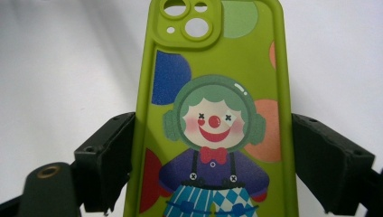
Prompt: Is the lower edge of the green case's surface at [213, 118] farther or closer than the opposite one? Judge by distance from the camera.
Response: closer

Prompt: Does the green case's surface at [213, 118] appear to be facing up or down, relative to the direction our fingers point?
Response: up

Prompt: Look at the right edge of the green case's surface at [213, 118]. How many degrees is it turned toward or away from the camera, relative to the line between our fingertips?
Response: toward by 1 degree

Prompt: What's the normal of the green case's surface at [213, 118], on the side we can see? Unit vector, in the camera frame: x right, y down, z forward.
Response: x=-0.01, y=-0.25, z=-0.97

